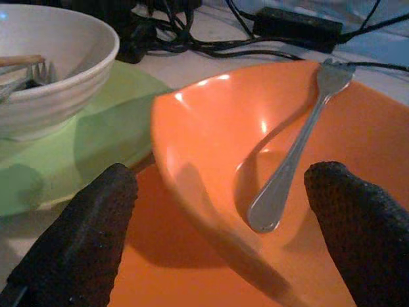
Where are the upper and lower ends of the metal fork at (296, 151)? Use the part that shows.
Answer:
(341, 61) and (255, 231)
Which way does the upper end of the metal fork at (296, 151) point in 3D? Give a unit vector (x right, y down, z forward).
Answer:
[0.51, -0.77, 0.38]
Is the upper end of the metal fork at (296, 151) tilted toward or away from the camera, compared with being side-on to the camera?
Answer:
Away from the camera
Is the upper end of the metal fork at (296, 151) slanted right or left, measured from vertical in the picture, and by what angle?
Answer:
Right by 27 degrees
